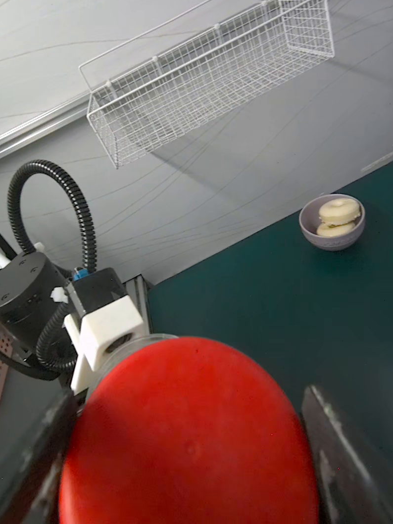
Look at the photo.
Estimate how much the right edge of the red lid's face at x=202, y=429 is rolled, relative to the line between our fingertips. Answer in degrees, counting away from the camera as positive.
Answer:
5
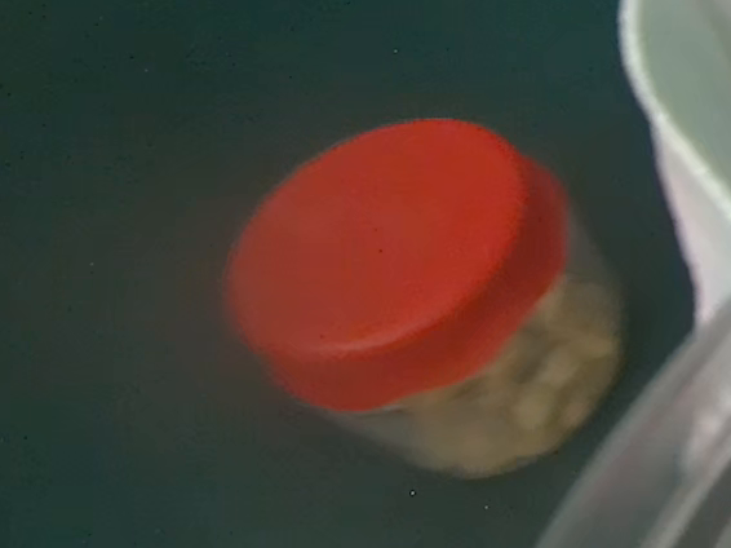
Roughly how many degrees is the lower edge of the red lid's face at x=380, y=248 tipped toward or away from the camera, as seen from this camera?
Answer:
22 deg toward the camera
